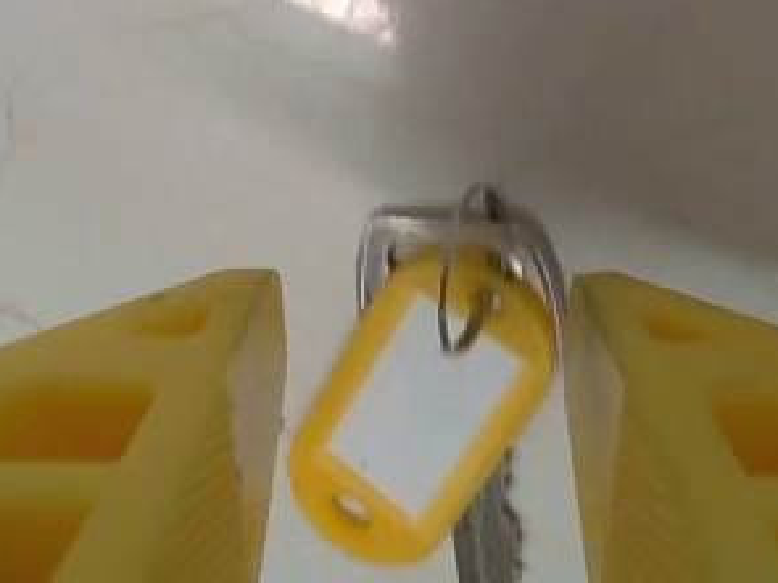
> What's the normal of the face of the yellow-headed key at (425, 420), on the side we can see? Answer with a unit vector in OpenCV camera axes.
x=-0.31, y=0.49, z=-0.82
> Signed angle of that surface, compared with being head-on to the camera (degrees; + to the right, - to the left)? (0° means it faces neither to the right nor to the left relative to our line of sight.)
-20
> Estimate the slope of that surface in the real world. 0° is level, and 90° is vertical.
1°
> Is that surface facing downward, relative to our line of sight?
yes
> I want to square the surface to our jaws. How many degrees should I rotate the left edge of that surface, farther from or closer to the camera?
turn it 16° closer to the camera
